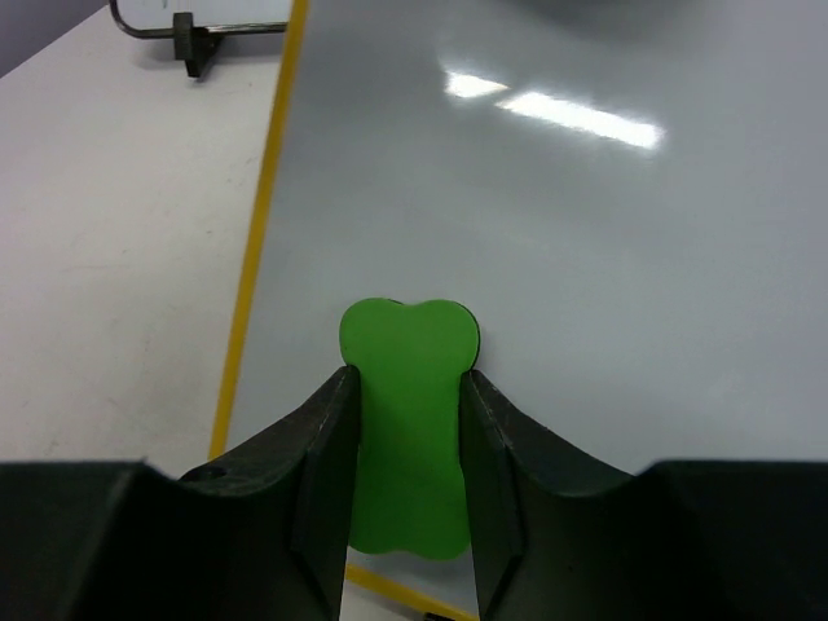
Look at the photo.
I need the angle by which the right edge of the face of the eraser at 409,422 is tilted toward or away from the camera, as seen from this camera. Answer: Toward the camera by 5°.
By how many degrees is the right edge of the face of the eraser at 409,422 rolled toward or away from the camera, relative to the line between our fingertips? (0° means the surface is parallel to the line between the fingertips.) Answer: Toward the camera by 5°.
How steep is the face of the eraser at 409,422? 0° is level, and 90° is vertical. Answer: 26°.
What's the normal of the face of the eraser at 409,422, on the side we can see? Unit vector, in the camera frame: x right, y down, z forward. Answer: (-0.08, -0.09, -0.99)
